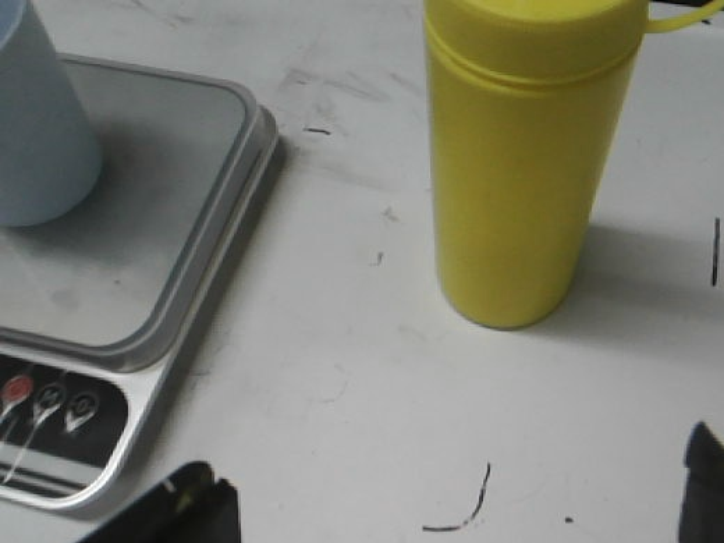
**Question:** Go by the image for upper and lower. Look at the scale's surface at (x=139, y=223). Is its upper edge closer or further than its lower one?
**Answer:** further

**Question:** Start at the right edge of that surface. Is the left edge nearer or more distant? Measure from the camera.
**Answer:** more distant

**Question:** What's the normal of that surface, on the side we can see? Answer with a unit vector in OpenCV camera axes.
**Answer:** (-0.10, -0.51, -0.85)

